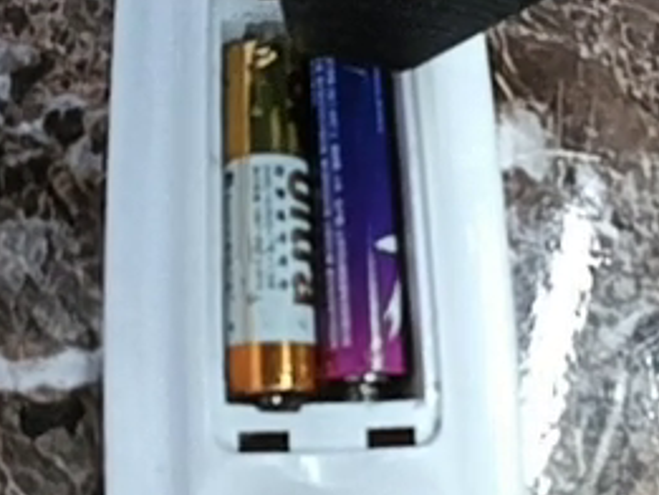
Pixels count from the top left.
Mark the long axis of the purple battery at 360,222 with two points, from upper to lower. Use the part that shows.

352,57 and 367,388

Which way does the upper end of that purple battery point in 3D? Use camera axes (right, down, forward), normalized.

[-0.03, -0.97, 0.22]

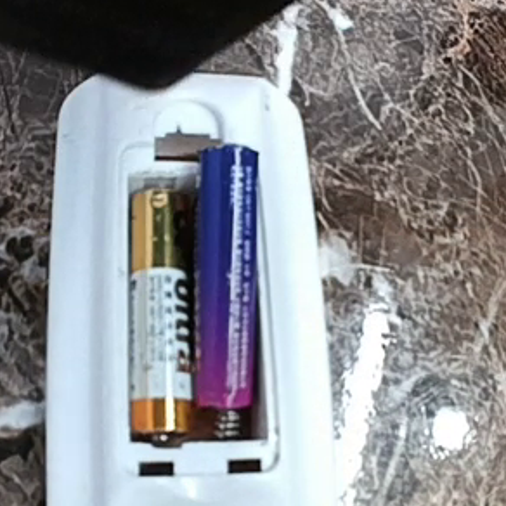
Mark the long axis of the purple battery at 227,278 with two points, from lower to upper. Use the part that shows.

226,411 and 226,146

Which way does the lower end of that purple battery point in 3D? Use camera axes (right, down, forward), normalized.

[0.01, 0.97, -0.24]

